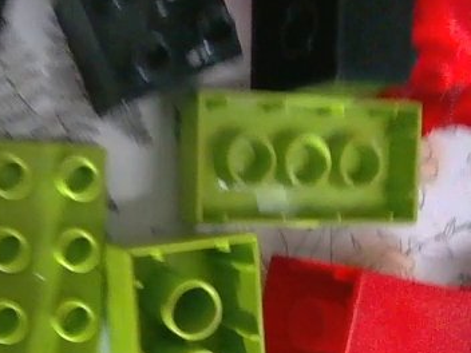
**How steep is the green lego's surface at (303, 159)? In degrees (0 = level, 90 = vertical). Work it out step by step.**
Normal (right, down, forward): (0.48, 0.06, -0.88)
Up: (0.53, -0.03, -0.85)
Result: 6 degrees.

